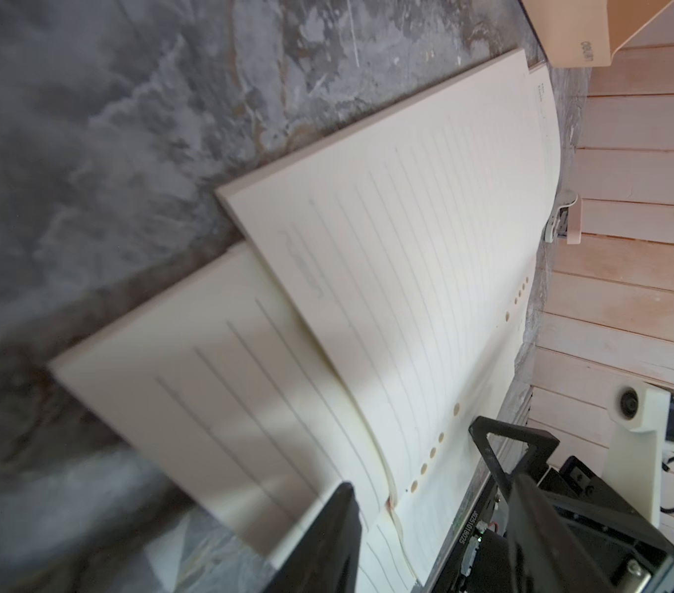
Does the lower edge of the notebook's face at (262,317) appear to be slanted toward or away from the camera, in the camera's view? Away from the camera.
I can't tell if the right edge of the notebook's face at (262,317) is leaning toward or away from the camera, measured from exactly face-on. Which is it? Away from the camera.
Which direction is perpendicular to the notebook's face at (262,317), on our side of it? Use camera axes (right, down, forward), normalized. [0.64, 0.13, -0.76]
